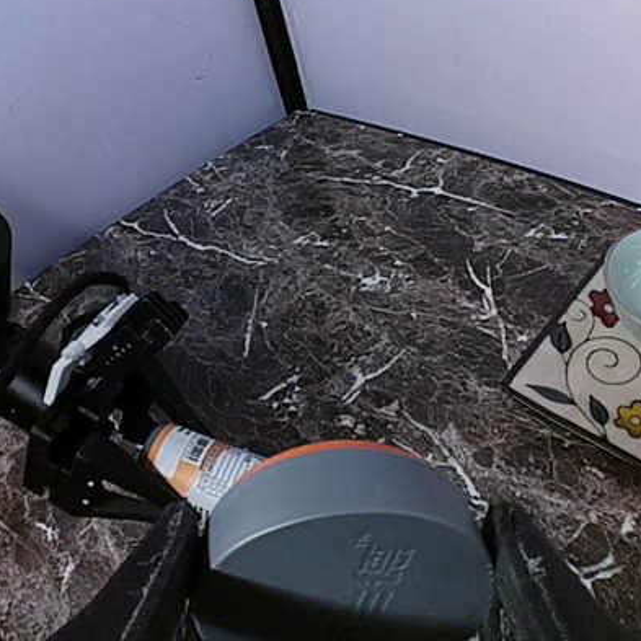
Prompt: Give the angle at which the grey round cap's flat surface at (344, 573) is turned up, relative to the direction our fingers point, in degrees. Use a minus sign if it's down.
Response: 16

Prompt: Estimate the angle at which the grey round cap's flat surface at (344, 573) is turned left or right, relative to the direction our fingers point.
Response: 6 degrees right

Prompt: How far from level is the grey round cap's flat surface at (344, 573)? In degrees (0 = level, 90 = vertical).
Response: 63 degrees

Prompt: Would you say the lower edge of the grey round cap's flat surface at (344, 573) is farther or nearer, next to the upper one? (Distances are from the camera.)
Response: farther

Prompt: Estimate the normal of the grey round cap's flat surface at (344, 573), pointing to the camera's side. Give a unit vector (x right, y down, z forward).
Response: (0.05, 0.28, -0.96)

